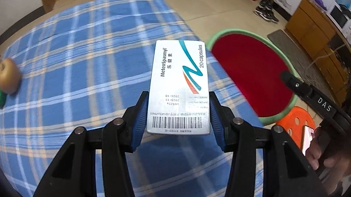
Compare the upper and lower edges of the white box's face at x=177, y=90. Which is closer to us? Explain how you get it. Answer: Normal (right, down, forward): x=-0.02, y=-0.26, z=-0.96
Result: Lower.
